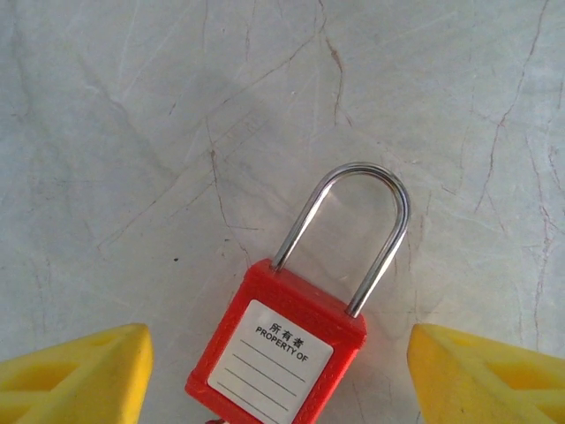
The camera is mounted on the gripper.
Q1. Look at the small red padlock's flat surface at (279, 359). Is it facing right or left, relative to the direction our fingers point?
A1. left

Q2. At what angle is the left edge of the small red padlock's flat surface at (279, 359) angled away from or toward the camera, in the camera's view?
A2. away from the camera by 12°

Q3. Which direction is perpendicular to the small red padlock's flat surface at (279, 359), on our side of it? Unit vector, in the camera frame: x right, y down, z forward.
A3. (-0.19, -0.02, -0.98)

